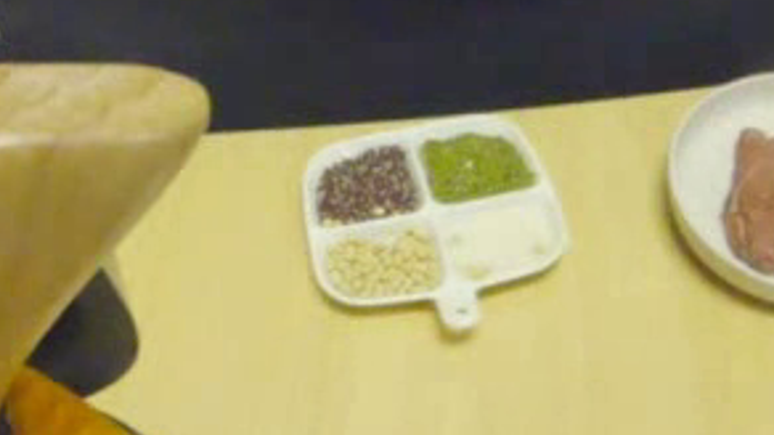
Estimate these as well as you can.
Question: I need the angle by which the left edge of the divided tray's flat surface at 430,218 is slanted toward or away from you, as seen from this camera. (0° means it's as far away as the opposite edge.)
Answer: 0°

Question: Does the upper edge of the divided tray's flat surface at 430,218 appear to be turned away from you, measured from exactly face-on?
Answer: Yes

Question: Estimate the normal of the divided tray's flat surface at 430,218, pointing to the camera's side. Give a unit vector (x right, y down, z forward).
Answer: (-0.04, -0.67, -0.75)

